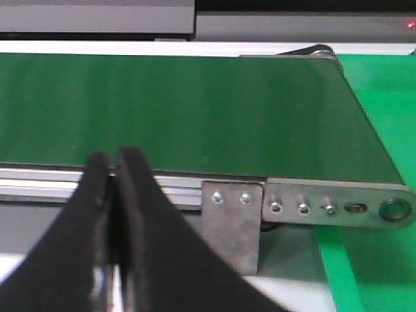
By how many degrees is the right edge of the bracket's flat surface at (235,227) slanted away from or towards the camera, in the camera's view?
6° away from the camera

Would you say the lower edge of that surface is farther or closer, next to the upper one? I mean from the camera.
Farther

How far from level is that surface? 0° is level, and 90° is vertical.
88°

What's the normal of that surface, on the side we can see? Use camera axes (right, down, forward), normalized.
x=0.04, y=0.60, z=-0.80

